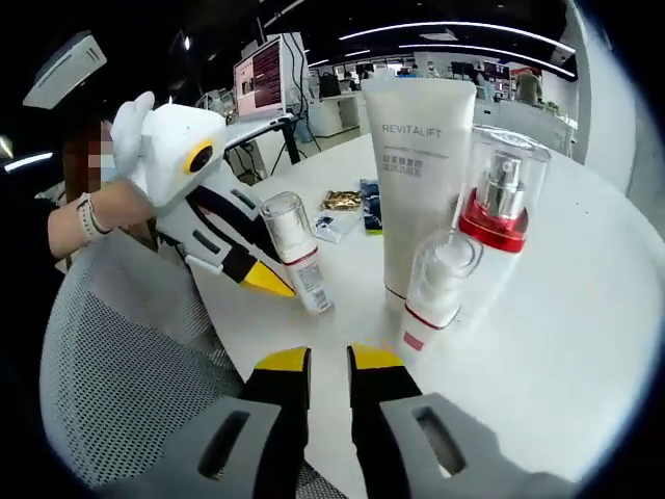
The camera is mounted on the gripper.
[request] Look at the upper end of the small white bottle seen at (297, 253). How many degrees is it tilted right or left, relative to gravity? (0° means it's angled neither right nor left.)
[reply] 2° right
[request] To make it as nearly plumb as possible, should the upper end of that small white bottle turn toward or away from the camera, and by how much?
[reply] turn it 7° toward the camera
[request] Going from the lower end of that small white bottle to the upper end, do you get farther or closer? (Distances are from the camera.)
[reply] closer
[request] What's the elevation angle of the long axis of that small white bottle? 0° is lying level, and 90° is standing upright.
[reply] 83°
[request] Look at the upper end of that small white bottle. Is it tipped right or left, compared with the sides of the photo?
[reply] left
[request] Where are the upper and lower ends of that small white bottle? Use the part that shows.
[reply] (277, 194) and (319, 312)
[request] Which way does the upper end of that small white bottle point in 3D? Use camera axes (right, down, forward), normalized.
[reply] (-0.19, -0.79, -0.58)
